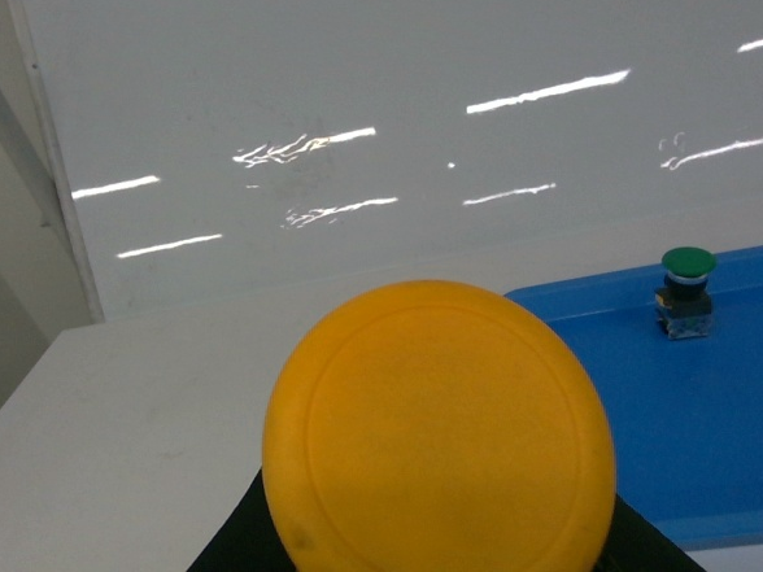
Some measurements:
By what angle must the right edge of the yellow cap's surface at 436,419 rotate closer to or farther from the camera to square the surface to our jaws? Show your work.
Normal (right, down, forward): [-0.03, -0.23, -0.97]
Line between the fingertips: [1.00, -0.03, 0.03]
Result: turn it farther from the camera by 3 deg

